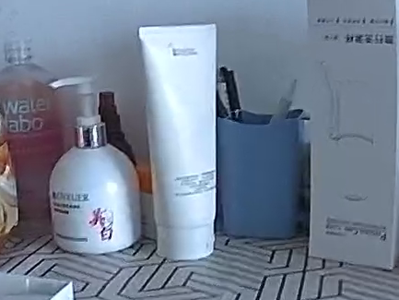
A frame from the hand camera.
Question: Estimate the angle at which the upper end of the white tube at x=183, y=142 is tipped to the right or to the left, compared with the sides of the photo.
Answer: 1 degree left

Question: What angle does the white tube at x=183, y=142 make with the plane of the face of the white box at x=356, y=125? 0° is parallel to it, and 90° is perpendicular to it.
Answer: 4 degrees

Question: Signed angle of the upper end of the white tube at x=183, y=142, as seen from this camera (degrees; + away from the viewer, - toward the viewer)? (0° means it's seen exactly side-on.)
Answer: -7

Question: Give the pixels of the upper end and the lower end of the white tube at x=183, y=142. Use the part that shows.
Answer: x=179, y=24 and x=184, y=259

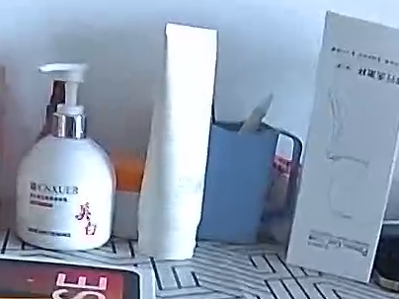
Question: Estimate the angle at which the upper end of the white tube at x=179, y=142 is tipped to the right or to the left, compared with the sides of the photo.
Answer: 8 degrees right

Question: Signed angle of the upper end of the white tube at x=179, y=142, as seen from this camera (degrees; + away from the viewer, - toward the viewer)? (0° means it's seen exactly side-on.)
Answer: -7

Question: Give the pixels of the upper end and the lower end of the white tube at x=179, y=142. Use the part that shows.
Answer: x=194, y=26 and x=163, y=259

